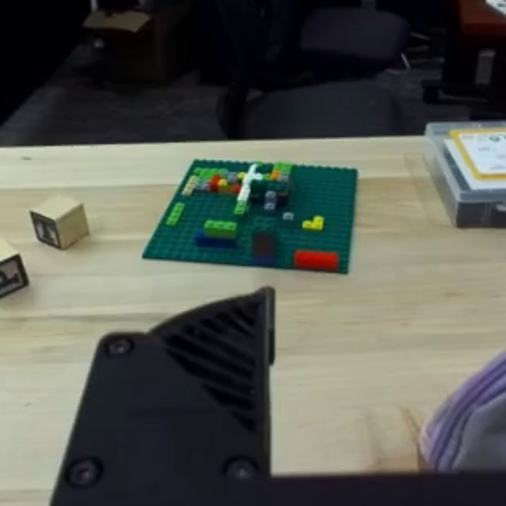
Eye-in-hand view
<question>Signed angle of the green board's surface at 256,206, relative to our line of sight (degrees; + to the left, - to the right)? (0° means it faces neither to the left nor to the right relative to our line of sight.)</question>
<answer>3</answer>
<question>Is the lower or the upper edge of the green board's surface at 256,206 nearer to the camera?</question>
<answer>Lower</answer>
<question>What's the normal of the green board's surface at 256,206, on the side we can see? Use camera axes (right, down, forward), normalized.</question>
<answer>[-0.04, -0.81, -0.59]</answer>
